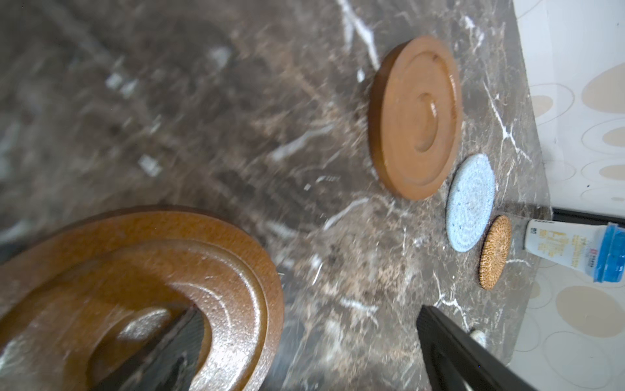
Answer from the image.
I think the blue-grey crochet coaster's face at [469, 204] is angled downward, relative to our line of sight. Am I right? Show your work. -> Normal (right, down, forward): [0.57, 0.14, -0.81]
Result: yes
